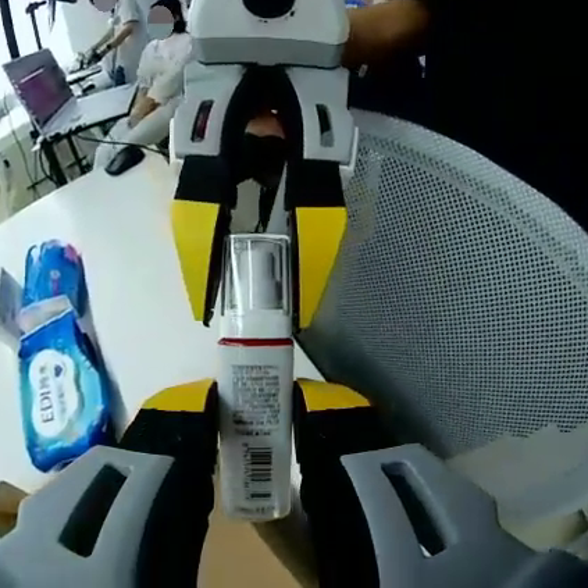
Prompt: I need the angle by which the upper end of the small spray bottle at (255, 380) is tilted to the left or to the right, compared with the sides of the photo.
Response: 0°.

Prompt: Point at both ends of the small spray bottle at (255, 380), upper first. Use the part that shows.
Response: (256, 235) and (254, 520)

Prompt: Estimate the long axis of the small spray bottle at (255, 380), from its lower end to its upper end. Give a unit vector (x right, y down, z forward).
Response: (-0.02, -0.99, 0.15)

